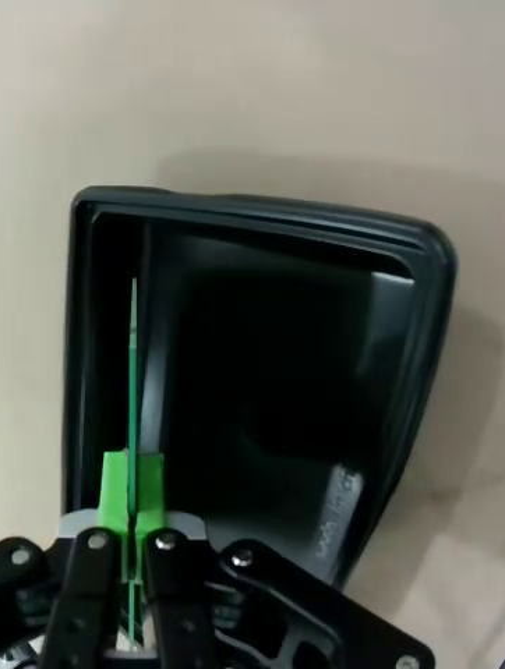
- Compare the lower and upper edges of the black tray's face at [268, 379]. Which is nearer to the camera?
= The upper edge
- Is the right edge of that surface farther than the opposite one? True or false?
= False
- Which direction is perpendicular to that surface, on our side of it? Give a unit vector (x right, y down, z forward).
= x=-0.60, y=0.13, z=-0.79
